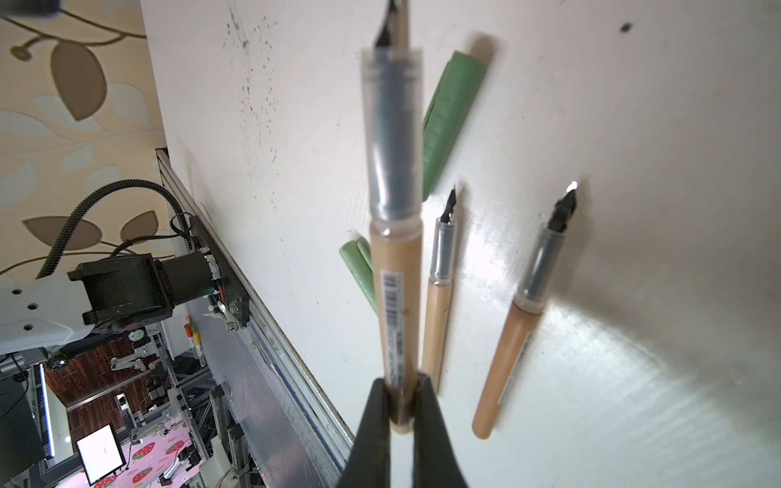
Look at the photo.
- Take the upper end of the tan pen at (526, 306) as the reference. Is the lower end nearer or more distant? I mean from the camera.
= more distant
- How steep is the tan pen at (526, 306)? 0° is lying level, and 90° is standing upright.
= 2 deg
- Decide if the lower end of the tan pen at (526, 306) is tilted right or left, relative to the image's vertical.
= left
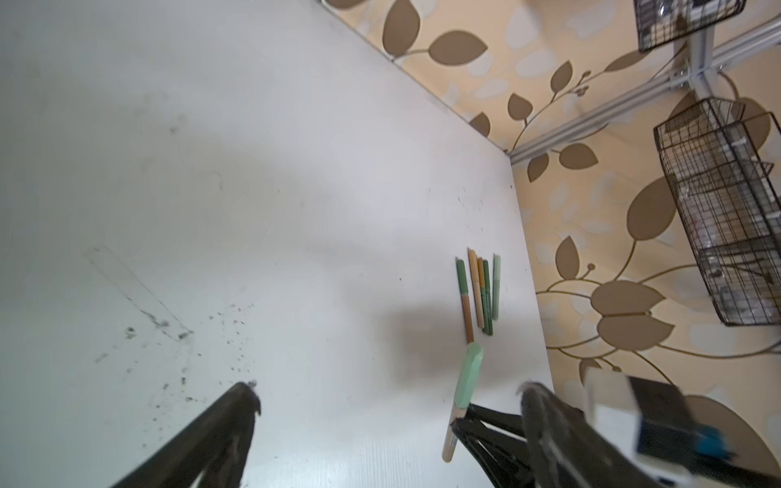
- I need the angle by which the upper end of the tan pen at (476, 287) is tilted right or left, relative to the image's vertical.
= 7 deg left
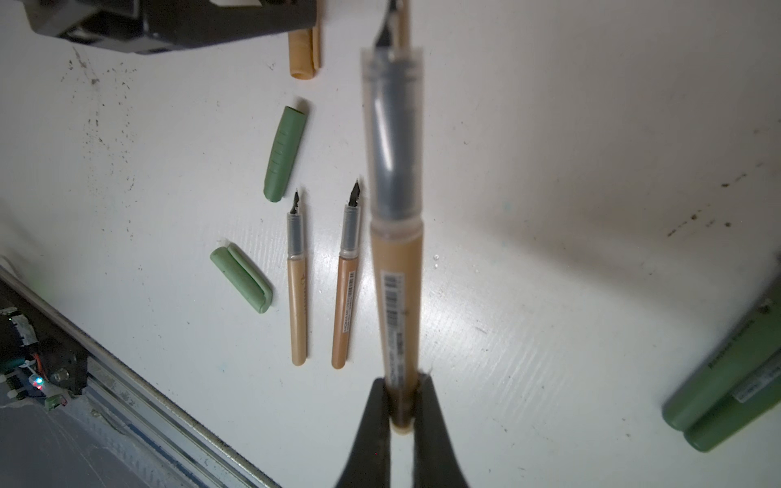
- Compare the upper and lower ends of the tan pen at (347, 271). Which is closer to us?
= the upper end
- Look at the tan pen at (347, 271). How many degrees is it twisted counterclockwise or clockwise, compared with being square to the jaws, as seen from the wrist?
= 8 deg clockwise
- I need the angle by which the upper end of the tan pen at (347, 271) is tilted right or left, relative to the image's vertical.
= 5 deg right
